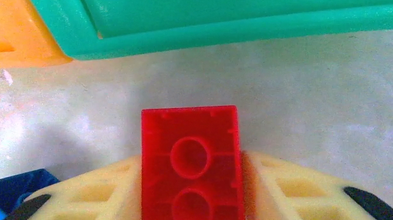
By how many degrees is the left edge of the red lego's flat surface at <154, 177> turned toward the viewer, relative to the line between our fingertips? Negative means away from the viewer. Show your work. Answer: Normal (right, down, forward): (-0.18, -0.04, -0.98)
Line between the fingertips: (1.00, -0.02, 0.00)
Result: -11
